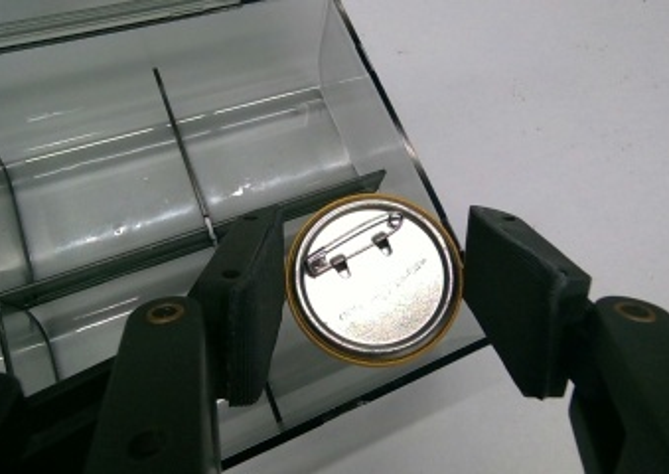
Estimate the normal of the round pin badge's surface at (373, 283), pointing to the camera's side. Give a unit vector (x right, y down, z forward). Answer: (0.03, -0.23, -0.97)
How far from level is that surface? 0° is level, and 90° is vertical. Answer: 8 degrees
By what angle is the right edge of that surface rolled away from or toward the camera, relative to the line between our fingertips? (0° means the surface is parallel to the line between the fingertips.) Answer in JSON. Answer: {"direction": "away", "degrees": 4}
